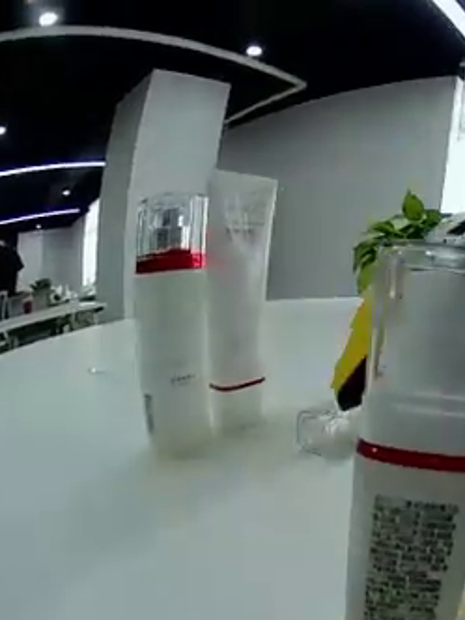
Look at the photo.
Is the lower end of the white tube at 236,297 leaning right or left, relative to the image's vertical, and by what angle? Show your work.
Ends: lower 238,426; upper 244,169
Result: left by 1 deg

